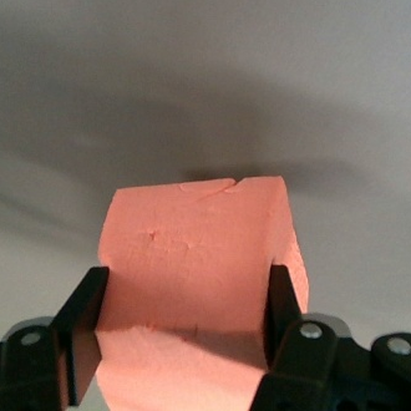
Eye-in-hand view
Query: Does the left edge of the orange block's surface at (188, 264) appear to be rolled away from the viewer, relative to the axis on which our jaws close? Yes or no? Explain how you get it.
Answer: Normal (right, down, forward): x=-0.26, y=-0.63, z=-0.73
Line between the fingertips: x=1.00, y=-0.01, z=-0.02
Result: yes
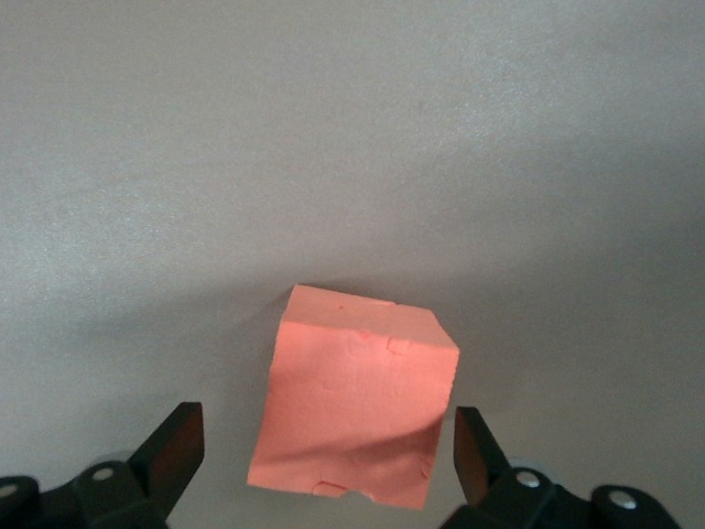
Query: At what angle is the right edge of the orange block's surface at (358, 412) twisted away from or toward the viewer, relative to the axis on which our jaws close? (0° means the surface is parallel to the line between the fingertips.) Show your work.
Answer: Normal (right, down, forward): x=0.02, y=0.09, z=-1.00
Line between the fingertips: x=1.00, y=-0.02, z=-0.01
Result: away from the viewer by 2°
